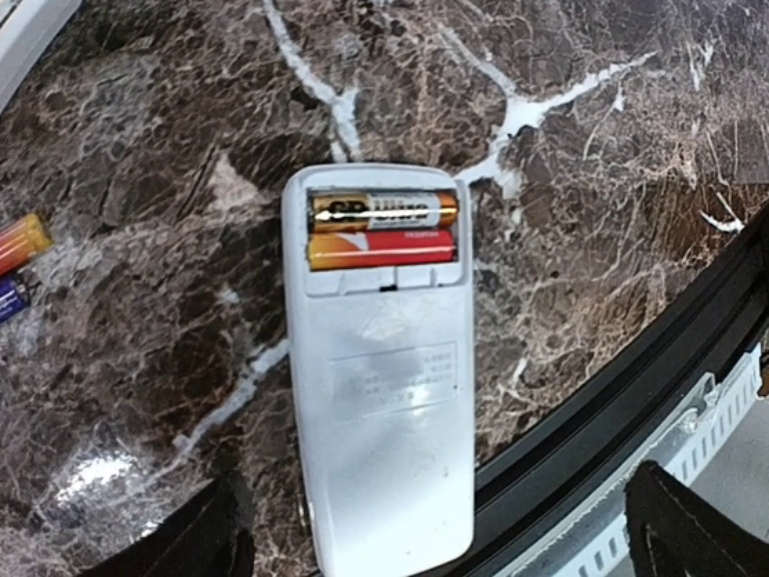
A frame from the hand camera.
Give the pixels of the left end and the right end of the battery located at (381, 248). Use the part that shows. (308, 253) and (454, 243)
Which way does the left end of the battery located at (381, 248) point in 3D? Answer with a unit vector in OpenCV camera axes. (-0.93, 0.10, -0.35)
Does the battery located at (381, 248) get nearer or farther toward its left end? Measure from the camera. nearer
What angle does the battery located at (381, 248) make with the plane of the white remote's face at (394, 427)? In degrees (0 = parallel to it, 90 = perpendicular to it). 1°
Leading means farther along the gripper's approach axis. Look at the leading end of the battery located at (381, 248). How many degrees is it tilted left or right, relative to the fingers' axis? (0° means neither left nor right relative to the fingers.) 64° right
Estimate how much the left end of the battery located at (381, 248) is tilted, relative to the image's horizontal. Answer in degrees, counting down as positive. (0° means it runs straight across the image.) 4
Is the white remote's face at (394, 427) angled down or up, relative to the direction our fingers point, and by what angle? 21° up
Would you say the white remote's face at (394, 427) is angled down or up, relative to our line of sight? down
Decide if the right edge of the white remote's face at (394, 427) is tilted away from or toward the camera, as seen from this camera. away from the camera
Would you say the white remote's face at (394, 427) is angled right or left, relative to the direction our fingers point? right
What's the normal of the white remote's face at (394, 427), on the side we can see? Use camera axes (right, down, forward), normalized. (0.35, 0.12, -0.93)
